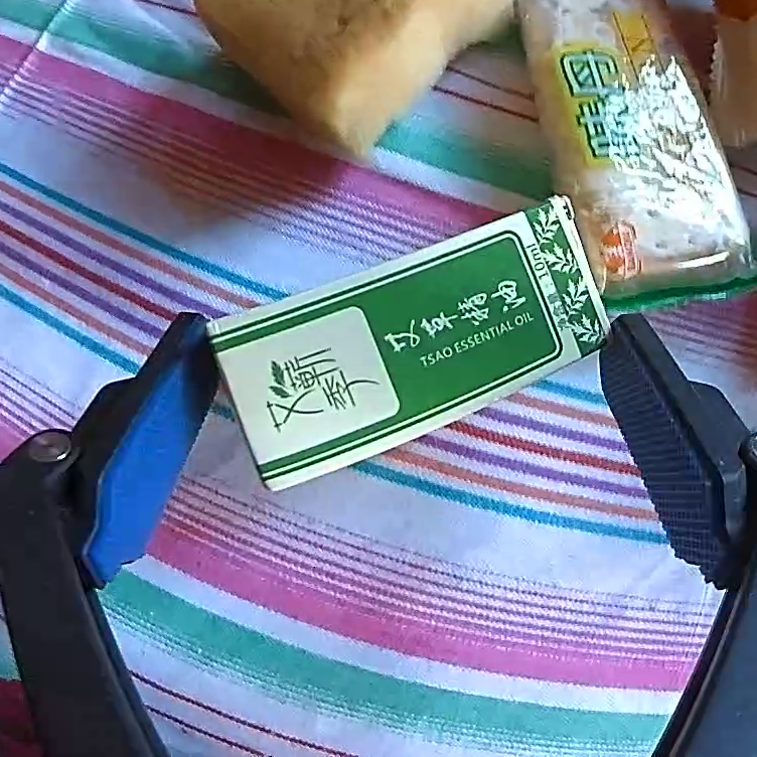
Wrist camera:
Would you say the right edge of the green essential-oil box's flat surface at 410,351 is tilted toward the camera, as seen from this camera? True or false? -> false
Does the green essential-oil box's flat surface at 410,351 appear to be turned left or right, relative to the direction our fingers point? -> right
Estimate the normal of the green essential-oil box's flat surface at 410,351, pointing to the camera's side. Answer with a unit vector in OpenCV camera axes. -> [0.16, 0.01, -0.99]
